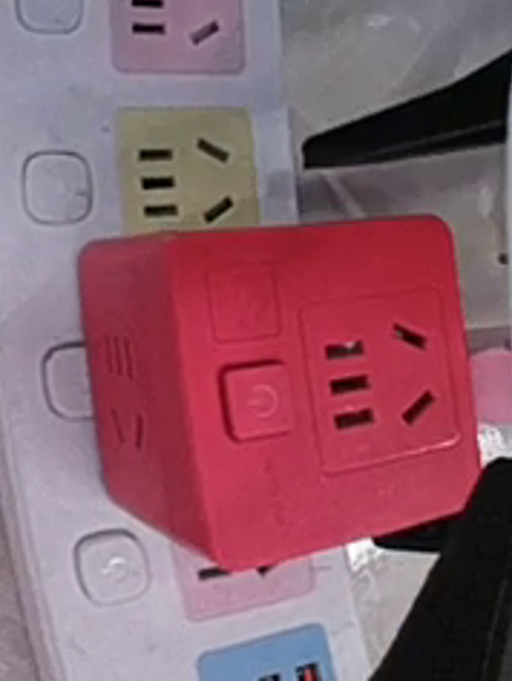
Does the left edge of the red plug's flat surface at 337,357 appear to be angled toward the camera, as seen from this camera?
Yes
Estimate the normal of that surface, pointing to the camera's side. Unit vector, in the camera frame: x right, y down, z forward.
x=0.40, y=0.02, z=-0.92
